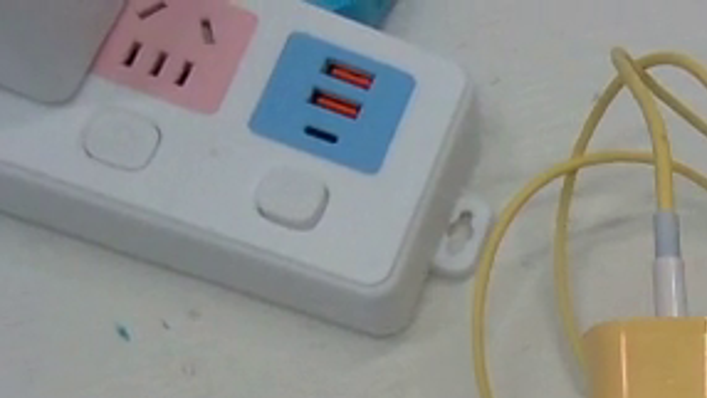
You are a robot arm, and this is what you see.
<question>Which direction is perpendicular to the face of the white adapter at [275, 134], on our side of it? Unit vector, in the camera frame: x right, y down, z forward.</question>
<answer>[-0.12, -0.52, -0.85]</answer>
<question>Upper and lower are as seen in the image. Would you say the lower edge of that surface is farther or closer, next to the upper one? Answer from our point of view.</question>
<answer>Closer</answer>
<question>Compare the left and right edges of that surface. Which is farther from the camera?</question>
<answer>Left</answer>
